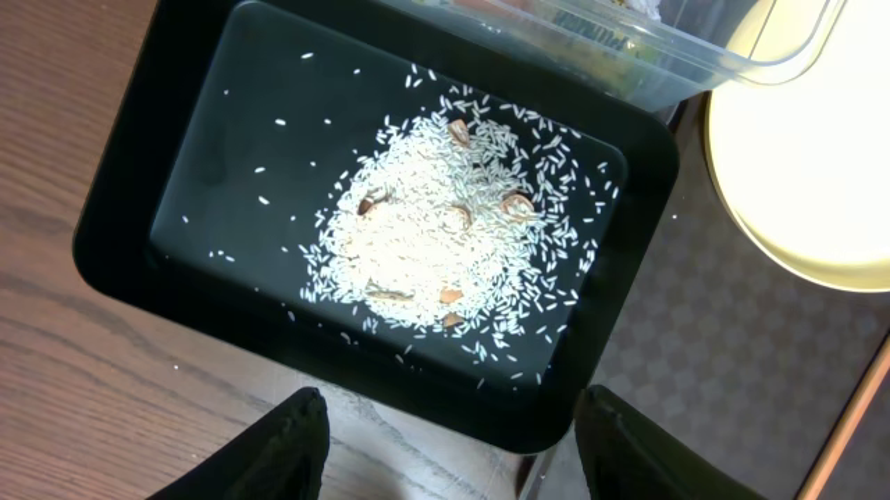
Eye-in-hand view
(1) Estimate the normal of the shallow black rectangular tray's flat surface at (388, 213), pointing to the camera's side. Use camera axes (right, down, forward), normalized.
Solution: x=0.00, y=0.06, z=-1.00
